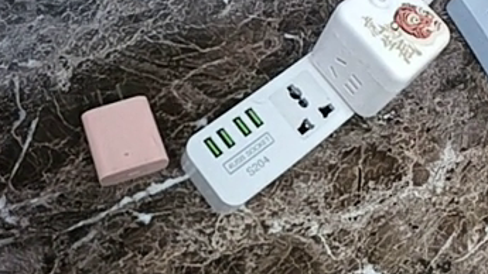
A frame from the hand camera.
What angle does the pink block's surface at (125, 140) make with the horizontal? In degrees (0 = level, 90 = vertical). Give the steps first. Normal (right, down, forward): [0.21, -0.33, -0.92]
Up: [0.20, -0.31, -0.93]
Result: 2°
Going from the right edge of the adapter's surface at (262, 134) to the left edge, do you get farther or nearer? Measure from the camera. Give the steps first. Normal (right, down, forward): [0.20, -0.30, -0.93]
Result: nearer
